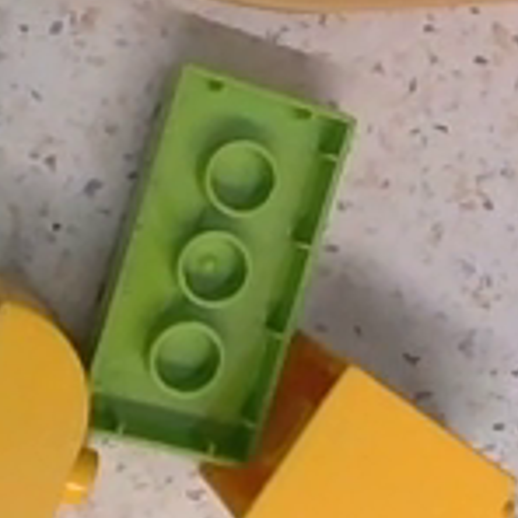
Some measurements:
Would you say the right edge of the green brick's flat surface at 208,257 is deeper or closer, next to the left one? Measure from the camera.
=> deeper
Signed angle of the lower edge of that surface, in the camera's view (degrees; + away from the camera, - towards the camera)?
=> 7
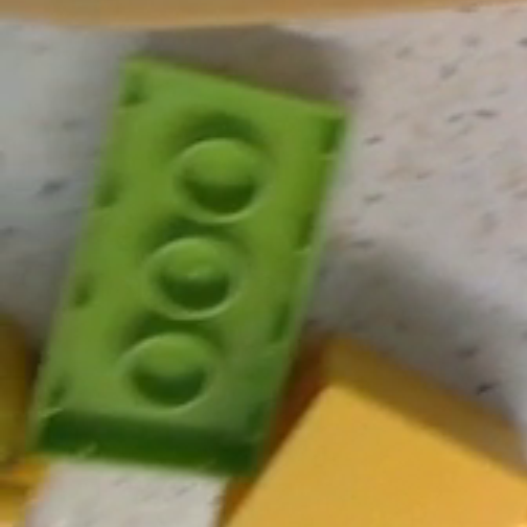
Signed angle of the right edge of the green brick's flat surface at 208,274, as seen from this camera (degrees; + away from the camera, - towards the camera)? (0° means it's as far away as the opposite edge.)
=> -5
